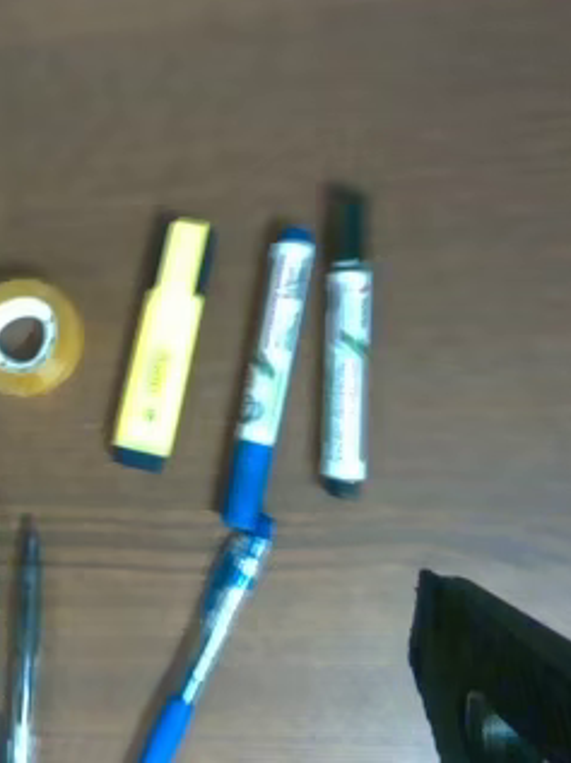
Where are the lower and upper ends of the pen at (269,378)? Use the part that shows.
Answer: (237,529) and (300,228)
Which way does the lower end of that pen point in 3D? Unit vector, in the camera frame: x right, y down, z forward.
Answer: x=-0.20, y=0.97, z=-0.12
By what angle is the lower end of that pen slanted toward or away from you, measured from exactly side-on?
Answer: 7 deg toward
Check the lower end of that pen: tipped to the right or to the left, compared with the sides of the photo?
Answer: Left
